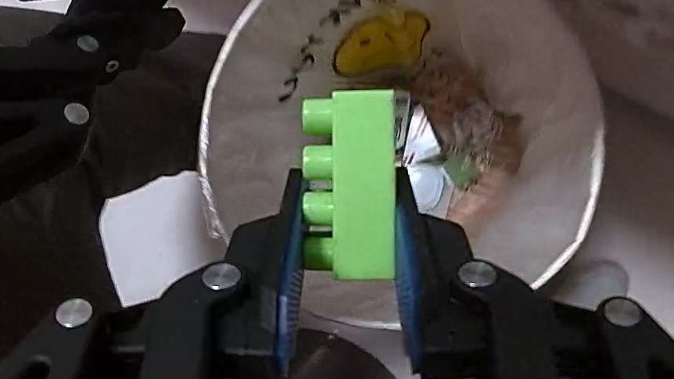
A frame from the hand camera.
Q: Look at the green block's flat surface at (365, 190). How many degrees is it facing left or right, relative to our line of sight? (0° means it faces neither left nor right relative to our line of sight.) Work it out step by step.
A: Normal (right, down, forward): (-0.11, 0.05, -0.99)
Result: 3 degrees left.
